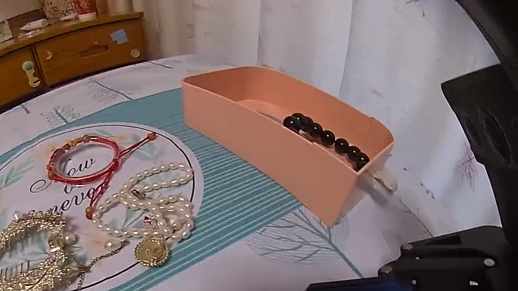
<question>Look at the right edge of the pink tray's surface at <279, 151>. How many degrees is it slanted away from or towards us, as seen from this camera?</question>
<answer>39° towards us</answer>
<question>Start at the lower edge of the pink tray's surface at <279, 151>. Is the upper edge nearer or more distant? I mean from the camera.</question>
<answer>nearer</answer>
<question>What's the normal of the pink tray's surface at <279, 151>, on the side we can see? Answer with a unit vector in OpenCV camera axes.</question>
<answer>[-0.64, 0.31, -0.70]</answer>
